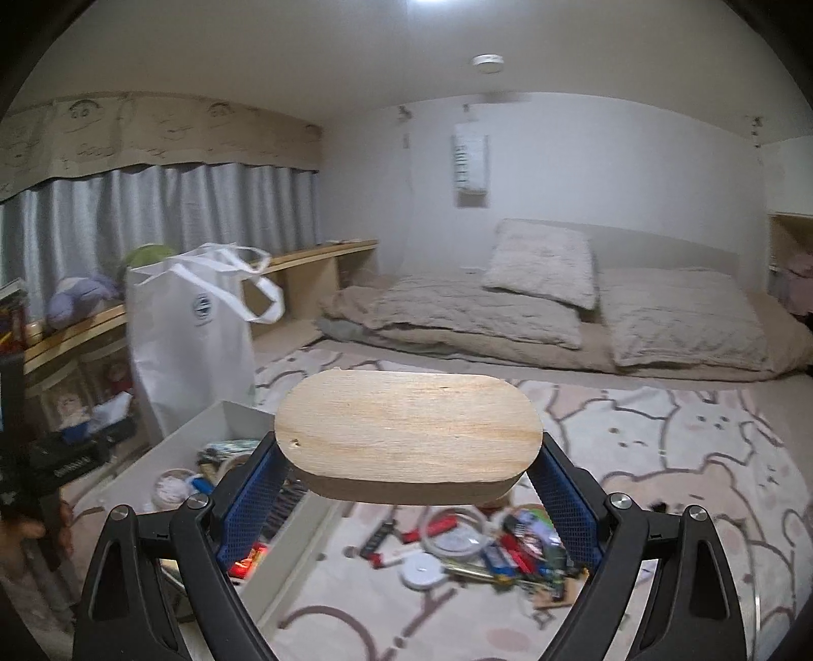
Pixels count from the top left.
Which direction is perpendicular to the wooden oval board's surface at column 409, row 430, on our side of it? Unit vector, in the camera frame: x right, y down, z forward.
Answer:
(0.02, -0.71, -0.70)
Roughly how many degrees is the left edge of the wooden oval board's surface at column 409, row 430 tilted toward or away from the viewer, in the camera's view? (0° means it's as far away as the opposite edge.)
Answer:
2° toward the viewer
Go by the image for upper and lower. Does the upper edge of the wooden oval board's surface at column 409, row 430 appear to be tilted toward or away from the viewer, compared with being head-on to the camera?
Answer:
away from the viewer
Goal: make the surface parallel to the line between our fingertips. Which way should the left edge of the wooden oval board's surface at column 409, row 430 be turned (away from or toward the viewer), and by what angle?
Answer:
turn it 2° away from the viewer
